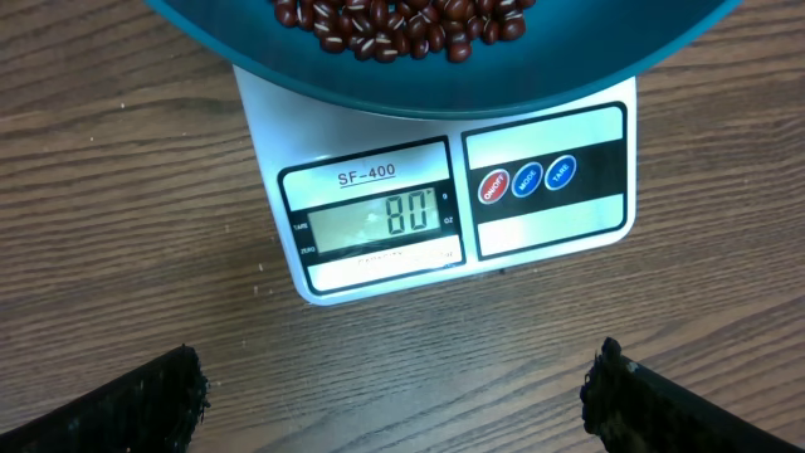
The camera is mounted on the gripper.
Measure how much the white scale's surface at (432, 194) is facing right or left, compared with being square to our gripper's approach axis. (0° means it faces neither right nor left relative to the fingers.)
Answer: 5° right
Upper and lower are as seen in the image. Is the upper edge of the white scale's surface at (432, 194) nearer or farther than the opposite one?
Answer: nearer
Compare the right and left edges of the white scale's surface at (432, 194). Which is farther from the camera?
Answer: right
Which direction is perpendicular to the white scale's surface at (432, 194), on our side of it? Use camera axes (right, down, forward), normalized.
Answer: x=0.08, y=0.30, z=-0.95
